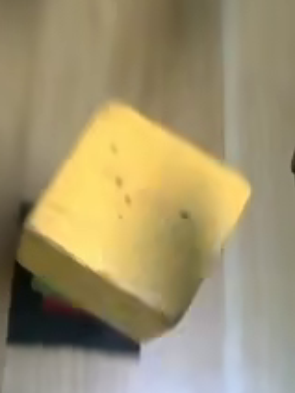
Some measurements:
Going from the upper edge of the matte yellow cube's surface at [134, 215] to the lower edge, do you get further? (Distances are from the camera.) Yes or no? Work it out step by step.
Normal (right, down, forward): (0.24, -0.31, -0.92)
Result: No.
